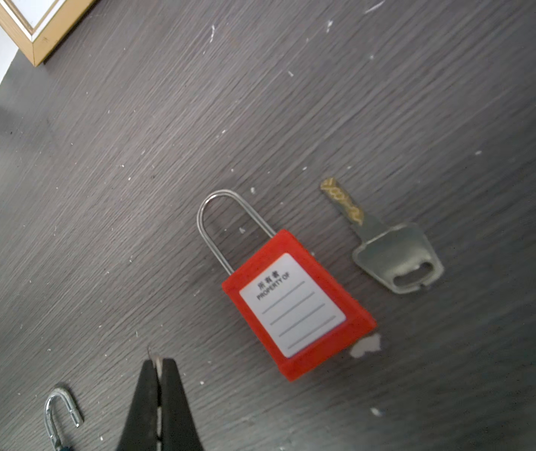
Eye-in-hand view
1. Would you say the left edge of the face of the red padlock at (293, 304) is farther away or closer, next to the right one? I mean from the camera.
farther away
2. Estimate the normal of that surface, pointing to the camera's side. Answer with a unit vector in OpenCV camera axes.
x=-0.25, y=-0.17, z=-0.95
